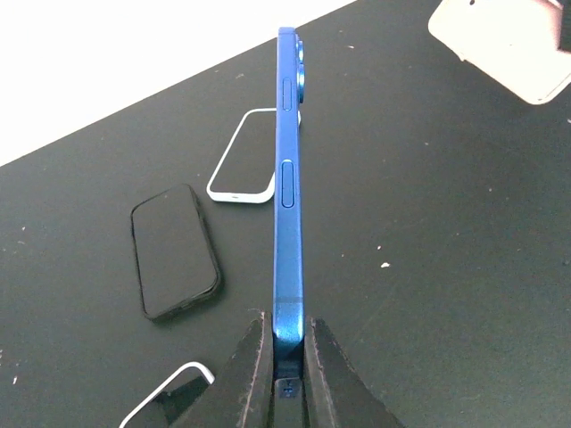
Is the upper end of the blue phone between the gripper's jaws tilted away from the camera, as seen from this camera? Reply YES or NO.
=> YES
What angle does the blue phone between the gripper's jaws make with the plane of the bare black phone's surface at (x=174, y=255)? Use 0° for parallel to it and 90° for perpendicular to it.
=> 7°
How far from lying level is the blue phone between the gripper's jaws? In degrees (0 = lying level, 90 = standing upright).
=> 8°
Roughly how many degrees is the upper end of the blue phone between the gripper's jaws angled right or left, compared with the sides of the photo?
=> 0°
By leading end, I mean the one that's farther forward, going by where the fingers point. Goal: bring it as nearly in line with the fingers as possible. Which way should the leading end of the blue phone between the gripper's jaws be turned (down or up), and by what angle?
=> turn it down by 33°
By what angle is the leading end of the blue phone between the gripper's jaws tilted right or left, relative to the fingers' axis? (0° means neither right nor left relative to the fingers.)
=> 0°
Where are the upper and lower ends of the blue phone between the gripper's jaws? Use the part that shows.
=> (x=289, y=28) and (x=286, y=378)
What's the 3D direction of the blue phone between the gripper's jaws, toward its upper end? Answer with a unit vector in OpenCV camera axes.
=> x=0.01, y=-0.85, z=0.53
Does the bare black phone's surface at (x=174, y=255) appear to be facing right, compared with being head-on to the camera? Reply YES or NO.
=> NO
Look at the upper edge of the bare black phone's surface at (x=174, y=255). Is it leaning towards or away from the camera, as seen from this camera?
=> away
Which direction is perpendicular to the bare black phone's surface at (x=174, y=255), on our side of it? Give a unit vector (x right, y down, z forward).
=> x=-0.23, y=-0.61, z=-0.76
